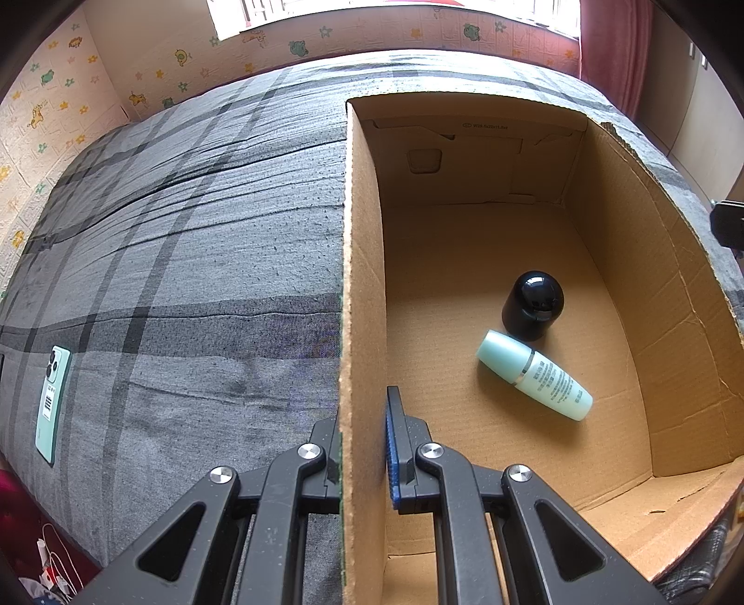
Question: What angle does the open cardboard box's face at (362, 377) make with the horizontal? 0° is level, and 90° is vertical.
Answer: 76 deg.

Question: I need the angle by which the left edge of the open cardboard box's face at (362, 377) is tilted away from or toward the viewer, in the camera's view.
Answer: Toward by 72 deg.

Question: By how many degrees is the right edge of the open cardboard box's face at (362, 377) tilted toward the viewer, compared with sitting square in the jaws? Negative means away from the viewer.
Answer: -71

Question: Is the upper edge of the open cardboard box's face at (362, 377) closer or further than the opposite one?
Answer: Further.

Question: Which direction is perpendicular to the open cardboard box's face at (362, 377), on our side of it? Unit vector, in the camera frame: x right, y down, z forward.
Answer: (0.95, -0.17, -0.25)

